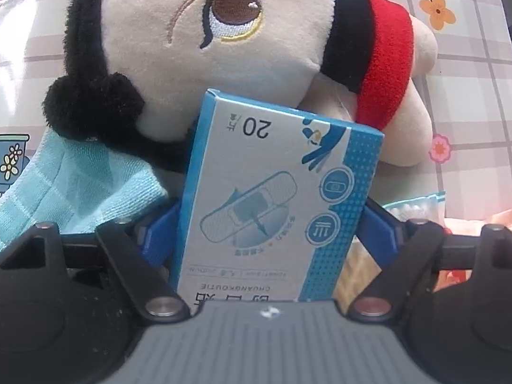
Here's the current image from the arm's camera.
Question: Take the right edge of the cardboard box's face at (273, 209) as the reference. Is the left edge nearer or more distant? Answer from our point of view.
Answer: Nearer

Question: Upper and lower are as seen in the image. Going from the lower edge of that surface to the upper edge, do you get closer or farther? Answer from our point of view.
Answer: Closer

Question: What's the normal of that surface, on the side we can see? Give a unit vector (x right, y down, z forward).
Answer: x=0.20, y=0.31, z=-0.93

